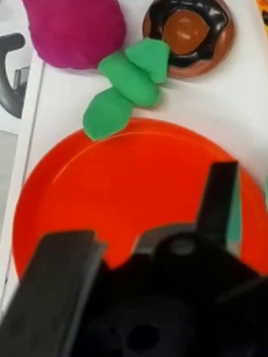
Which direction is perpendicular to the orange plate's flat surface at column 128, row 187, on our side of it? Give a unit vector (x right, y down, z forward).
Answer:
x=-0.33, y=0.27, z=-0.91
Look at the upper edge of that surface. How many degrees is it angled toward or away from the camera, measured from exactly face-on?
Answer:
Toward by 17 deg.
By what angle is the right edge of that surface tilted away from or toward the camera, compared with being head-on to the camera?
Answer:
Toward by 20 deg.
